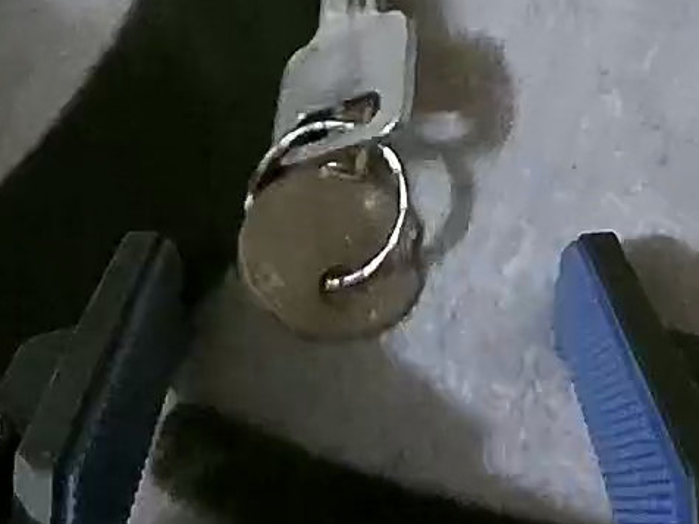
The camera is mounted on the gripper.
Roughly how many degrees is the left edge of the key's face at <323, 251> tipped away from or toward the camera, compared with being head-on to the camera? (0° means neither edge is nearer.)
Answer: 4° away
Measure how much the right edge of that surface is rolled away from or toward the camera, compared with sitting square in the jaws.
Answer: 1° toward
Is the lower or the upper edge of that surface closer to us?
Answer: Lower
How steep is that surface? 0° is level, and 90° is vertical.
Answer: 4°
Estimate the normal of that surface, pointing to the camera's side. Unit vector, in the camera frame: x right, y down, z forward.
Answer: [-0.03, -0.25, -0.97]
